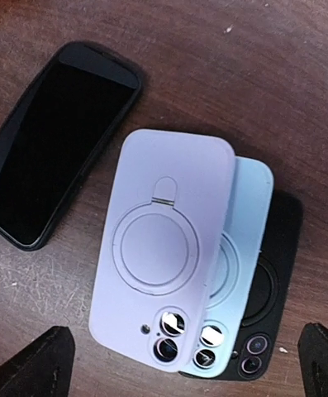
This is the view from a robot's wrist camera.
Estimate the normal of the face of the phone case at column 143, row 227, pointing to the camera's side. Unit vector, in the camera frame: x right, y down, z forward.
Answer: x=-0.29, y=-0.12, z=-0.95
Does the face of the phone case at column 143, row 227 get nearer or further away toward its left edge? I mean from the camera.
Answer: further away
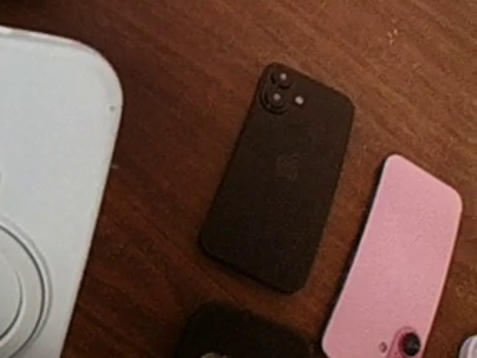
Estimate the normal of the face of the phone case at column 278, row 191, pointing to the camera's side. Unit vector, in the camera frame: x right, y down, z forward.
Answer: x=0.30, y=-0.40, z=-0.86
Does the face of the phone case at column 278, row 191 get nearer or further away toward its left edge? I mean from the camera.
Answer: nearer
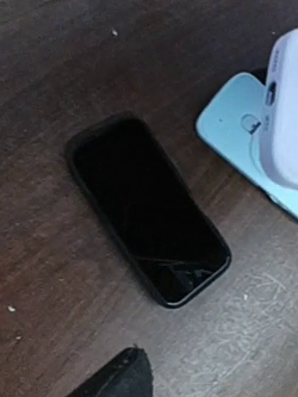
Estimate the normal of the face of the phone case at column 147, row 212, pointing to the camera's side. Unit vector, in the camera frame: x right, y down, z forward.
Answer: x=0.24, y=-0.22, z=-0.94
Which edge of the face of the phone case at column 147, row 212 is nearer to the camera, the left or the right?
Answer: the left edge
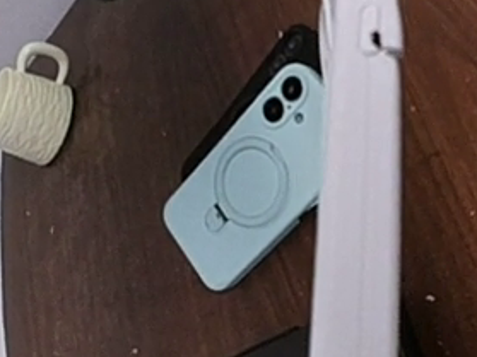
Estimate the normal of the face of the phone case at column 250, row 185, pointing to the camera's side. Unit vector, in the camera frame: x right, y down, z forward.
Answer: x=-0.60, y=-0.02, z=-0.80
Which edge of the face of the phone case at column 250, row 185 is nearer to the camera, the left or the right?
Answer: the right edge
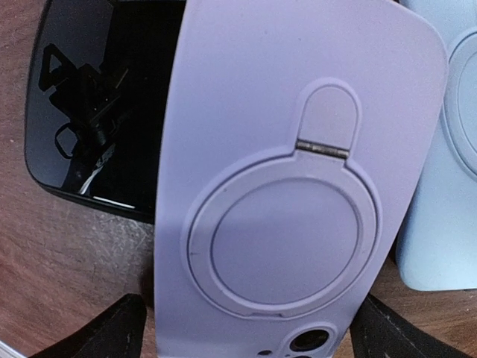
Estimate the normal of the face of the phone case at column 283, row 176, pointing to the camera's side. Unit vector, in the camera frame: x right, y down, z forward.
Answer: x=0.04, y=0.31, z=-0.95
